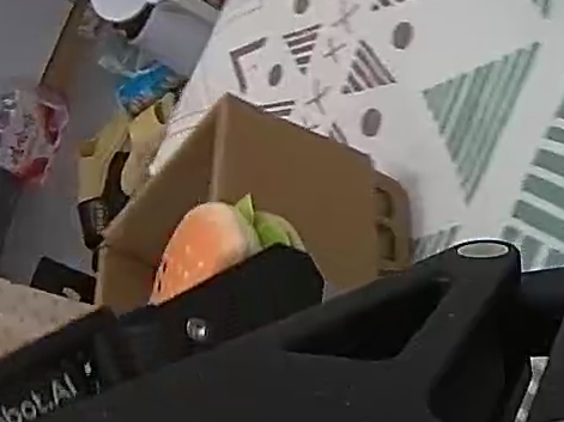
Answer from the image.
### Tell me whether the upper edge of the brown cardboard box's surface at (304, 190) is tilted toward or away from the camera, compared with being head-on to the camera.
away from the camera

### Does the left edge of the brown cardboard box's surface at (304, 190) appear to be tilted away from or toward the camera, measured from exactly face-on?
toward the camera

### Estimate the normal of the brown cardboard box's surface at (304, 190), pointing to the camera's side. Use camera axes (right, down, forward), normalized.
[0.45, -0.48, -0.76]

